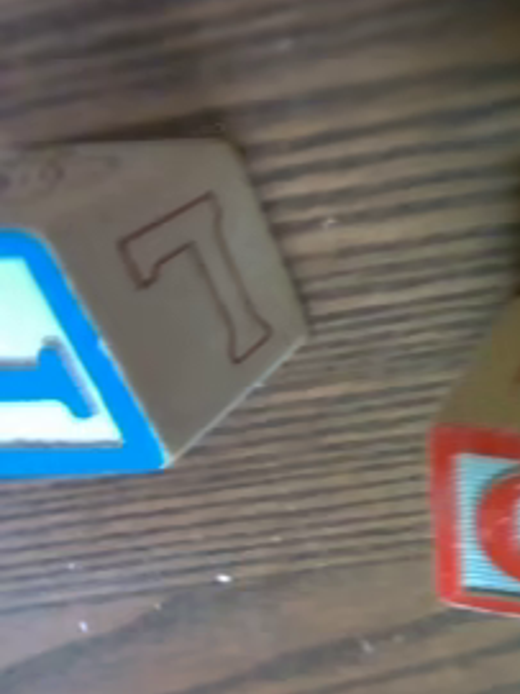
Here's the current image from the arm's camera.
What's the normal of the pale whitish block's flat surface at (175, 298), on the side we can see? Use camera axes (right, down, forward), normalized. [0.81, -0.05, -0.59]
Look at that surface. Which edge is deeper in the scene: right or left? Right
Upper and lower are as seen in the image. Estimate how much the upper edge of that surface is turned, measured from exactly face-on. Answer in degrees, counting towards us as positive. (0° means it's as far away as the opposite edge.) -6
